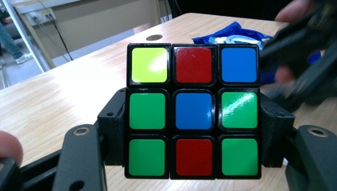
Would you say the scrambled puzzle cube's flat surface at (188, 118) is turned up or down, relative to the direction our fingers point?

Up

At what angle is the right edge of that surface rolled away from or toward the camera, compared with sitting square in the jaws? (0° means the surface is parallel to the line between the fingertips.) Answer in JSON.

{"direction": "toward", "degrees": 2}

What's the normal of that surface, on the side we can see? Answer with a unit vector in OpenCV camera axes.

[-0.04, -0.08, -1.00]

